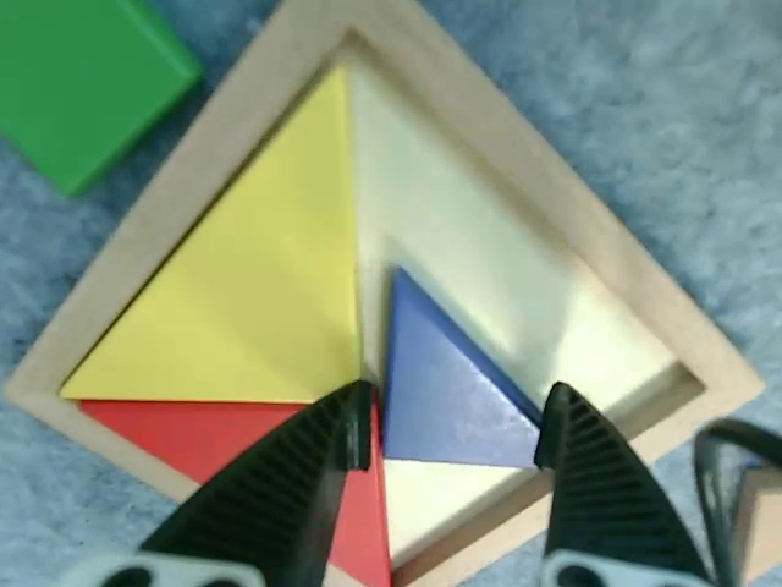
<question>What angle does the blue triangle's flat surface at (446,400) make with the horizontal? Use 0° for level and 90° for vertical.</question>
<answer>5°</answer>
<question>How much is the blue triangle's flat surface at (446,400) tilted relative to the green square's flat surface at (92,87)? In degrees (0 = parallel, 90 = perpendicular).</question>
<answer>3°</answer>
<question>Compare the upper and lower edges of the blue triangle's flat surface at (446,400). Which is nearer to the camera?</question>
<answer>Upper</answer>
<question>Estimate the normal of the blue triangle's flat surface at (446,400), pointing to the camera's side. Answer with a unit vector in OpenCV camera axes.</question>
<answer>x=-0.05, y=0.41, z=-0.91</answer>
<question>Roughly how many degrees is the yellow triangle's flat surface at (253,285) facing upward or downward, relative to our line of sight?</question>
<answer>Down by 26°</answer>
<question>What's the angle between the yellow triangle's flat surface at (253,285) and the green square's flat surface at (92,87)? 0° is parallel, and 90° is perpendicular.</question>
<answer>1°</answer>
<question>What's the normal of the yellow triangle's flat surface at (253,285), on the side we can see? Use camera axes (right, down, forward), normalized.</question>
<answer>x=-0.04, y=0.43, z=-0.90</answer>
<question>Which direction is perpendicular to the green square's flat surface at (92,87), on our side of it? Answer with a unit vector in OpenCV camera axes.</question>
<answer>x=-0.01, y=0.43, z=-0.90</answer>
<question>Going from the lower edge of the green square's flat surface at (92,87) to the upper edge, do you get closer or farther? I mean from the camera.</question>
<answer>Closer</answer>
